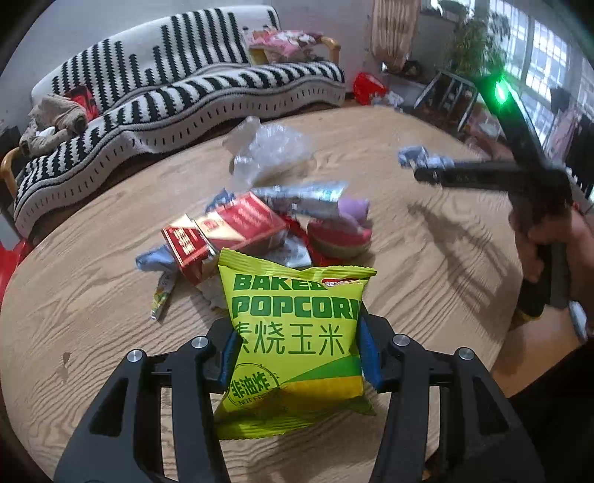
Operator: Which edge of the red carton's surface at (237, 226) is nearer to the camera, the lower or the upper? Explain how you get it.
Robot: Normal (right, down, forward): [0.19, -0.69, -0.70]
Result: the lower edge
